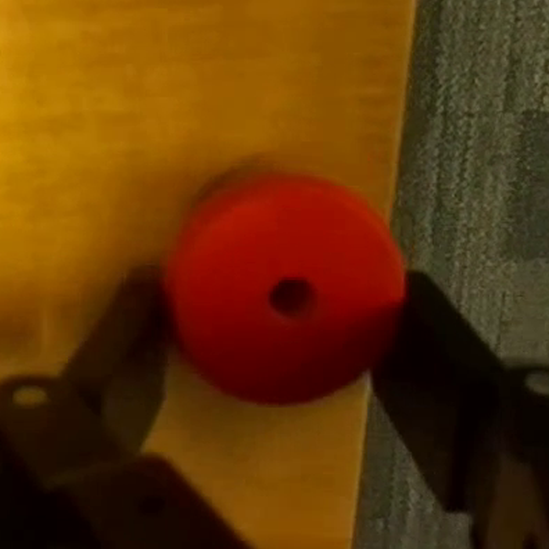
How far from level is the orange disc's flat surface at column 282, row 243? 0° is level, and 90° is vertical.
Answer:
5 degrees
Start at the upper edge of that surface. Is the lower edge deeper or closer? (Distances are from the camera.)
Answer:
deeper
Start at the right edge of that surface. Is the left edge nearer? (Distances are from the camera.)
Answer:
yes
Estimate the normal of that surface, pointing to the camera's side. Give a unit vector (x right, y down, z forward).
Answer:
[0.16, 0.35, -0.92]
